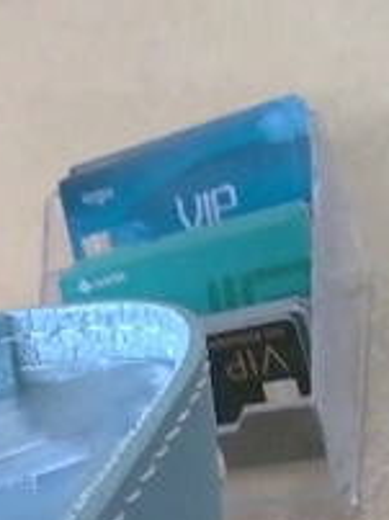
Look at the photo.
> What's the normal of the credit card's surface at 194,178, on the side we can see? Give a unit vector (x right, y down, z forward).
[-0.35, 0.03, -0.94]
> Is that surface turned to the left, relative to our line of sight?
Yes.
